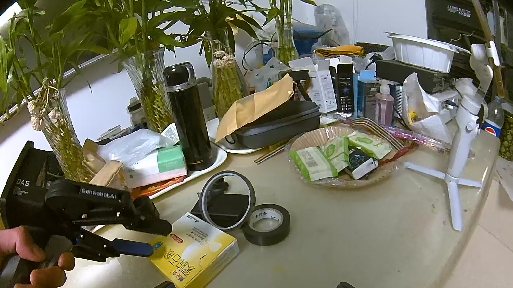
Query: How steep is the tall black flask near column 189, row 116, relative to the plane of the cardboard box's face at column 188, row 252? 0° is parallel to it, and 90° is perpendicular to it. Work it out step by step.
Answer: Ends: upper column 179, row 63; lower column 200, row 170
Axis, lower to upper (right, down, forward): [-0.07, -0.92, -0.39]
Other normal: [-0.13, -0.90, -0.42]
Result: 86 degrees.
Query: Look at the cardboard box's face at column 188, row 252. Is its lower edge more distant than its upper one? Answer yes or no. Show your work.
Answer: Normal (right, down, forward): [-0.13, -0.90, -0.42]
Result: No.
